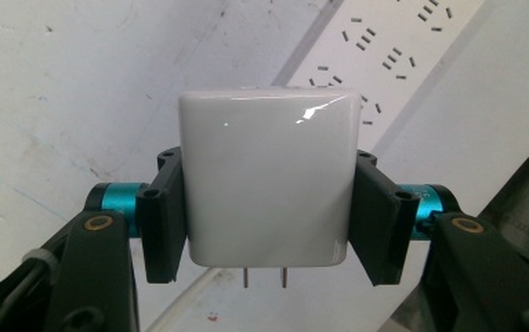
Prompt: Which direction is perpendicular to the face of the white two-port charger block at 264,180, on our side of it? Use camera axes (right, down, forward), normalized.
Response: x=0.06, y=0.29, z=-0.96

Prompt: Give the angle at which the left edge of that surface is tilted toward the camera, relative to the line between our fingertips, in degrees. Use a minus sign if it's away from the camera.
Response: -2

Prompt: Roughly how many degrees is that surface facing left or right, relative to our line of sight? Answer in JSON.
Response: {"direction": "right", "degrees": 3}

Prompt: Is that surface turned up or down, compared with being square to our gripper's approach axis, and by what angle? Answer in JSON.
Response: {"direction": "up", "degrees": 1}

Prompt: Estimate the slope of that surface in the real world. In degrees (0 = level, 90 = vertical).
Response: 7 degrees

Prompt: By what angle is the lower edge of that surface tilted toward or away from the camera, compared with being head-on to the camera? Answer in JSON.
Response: {"direction": "away", "degrees": 20}

